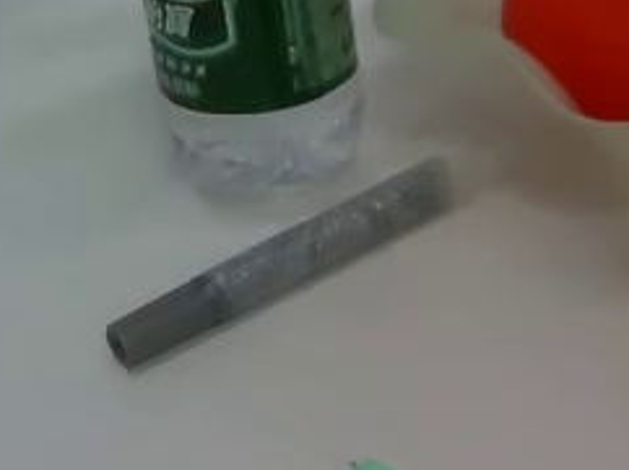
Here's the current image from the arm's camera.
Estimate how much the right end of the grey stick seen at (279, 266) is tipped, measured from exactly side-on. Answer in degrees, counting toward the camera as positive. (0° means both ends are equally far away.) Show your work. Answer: Ends: right (454, 176); left (113, 352)
Axis, left to right (right, down, forward): (0.78, -0.43, 0.46)
Result: -26
